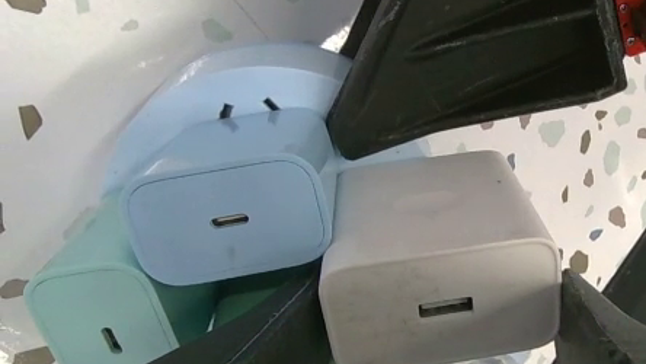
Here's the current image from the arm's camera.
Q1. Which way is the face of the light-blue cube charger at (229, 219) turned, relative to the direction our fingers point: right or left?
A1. right

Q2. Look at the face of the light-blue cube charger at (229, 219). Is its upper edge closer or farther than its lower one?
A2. closer

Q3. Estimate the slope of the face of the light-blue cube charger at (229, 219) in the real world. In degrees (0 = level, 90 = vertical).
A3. 27 degrees

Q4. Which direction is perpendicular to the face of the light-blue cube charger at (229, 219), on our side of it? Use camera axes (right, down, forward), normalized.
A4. x=-0.06, y=0.32, z=-0.95

